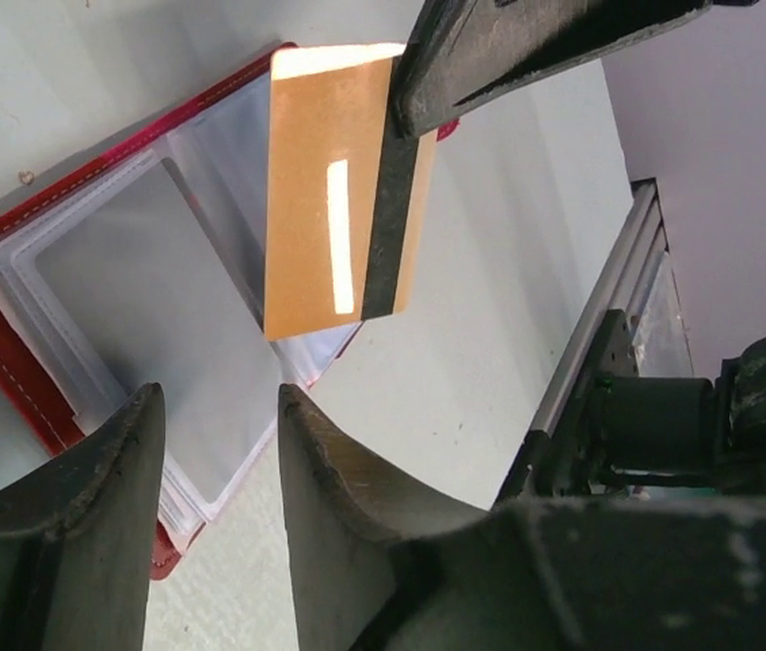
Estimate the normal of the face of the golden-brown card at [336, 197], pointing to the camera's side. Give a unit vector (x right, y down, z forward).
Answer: (0.53, 0.46, -0.71)
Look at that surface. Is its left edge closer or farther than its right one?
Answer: closer
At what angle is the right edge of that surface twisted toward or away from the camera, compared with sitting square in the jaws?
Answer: 19 degrees away
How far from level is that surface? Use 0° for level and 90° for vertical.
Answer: 36 degrees
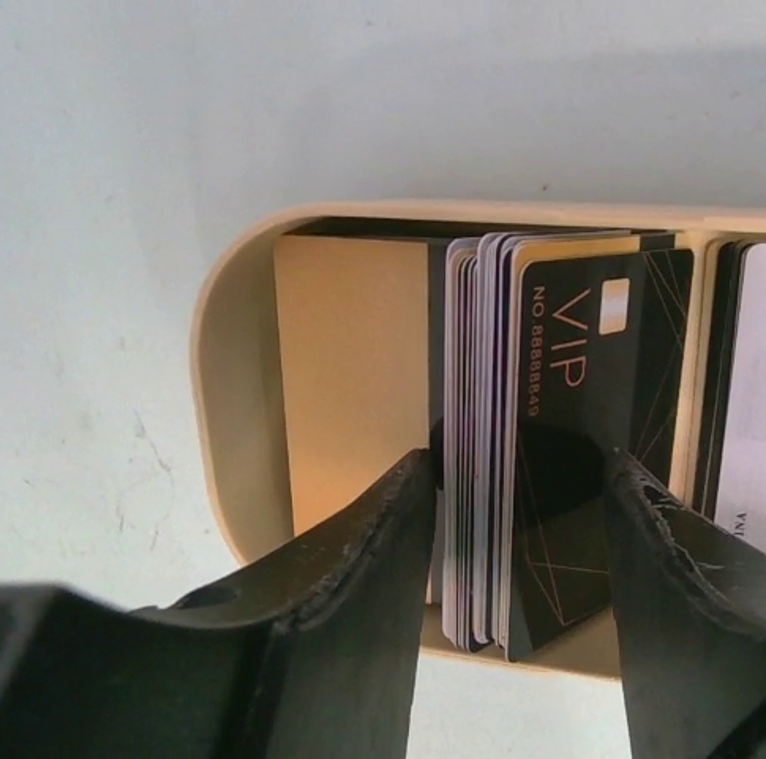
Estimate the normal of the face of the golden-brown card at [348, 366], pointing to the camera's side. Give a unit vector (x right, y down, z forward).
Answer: (-0.45, 0.27, -0.85)
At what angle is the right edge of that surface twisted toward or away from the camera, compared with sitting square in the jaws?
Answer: 16 degrees toward
